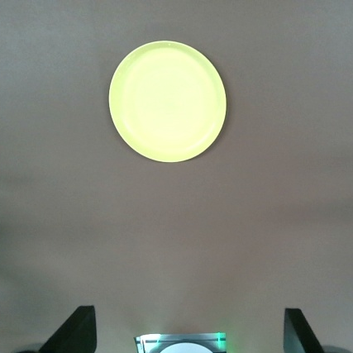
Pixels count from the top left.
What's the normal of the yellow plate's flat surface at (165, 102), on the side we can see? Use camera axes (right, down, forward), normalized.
x=-0.10, y=0.29, z=-0.95

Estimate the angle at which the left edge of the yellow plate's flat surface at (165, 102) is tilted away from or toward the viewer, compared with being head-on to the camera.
away from the viewer by 8 degrees

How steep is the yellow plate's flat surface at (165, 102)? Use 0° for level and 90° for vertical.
1 degree

